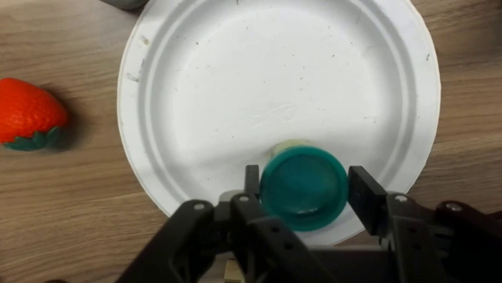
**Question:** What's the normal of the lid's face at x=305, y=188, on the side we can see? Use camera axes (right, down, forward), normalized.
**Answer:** [-0.11, 0.16, -0.98]

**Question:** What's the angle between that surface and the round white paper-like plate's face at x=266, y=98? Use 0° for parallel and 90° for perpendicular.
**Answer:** 7 degrees

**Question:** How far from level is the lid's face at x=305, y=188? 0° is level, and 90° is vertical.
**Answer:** 7 degrees

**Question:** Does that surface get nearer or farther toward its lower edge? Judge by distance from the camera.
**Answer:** farther

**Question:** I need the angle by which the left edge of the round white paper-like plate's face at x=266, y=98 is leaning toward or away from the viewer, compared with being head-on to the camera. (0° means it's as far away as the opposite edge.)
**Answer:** 0 degrees

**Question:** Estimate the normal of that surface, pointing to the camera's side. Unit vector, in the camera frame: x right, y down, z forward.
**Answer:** [-0.04, 0.25, -0.97]

